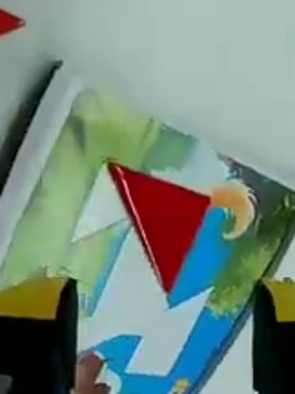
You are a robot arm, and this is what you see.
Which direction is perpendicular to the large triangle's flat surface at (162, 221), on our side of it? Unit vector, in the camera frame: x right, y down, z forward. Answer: (0.31, 0.31, -0.90)
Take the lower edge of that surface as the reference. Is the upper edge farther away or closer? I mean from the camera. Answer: closer
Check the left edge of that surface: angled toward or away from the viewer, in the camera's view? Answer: toward
